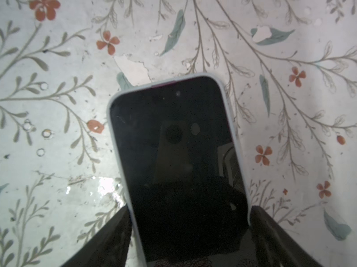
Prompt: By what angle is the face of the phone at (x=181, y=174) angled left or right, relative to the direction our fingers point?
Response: right by 5 deg

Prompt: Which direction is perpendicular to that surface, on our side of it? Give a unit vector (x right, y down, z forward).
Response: x=0.00, y=0.02, z=-1.00

